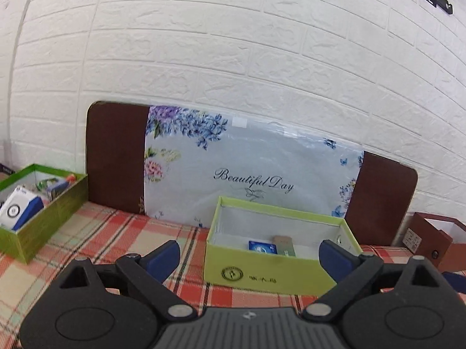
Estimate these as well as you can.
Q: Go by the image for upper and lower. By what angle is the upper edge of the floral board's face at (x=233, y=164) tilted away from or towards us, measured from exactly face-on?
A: 16° towards us
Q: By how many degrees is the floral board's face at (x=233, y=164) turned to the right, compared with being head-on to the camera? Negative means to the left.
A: 0
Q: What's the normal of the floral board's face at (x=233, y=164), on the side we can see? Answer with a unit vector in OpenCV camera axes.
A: (-0.01, 0.31, -0.95)
